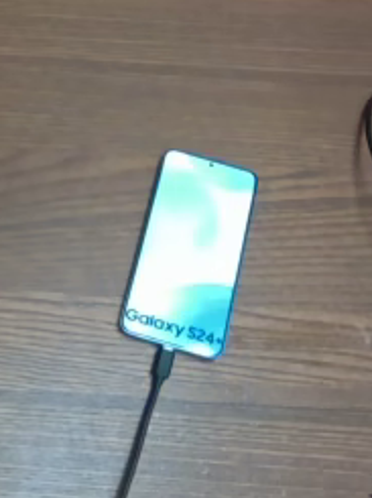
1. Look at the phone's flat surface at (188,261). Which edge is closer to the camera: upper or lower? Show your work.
Normal (right, down, forward): x=0.28, y=-0.40, z=-0.87
Result: lower
